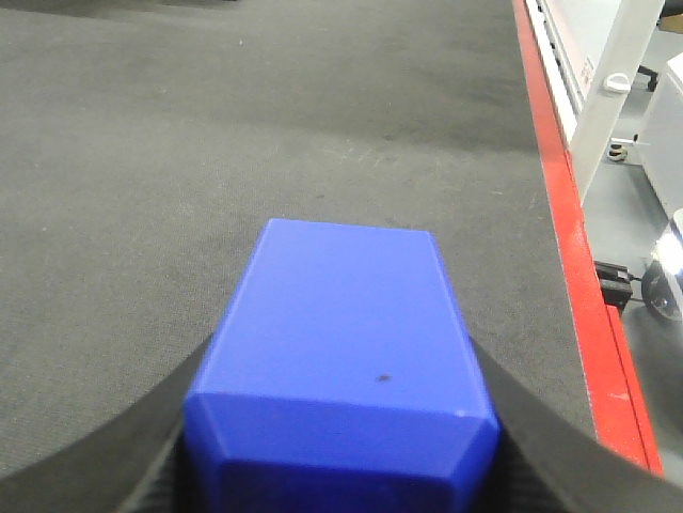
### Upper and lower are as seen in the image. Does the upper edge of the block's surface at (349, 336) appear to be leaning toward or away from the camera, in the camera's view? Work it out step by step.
Normal (right, down, forward): [0.07, -0.90, -0.44]
Result: away

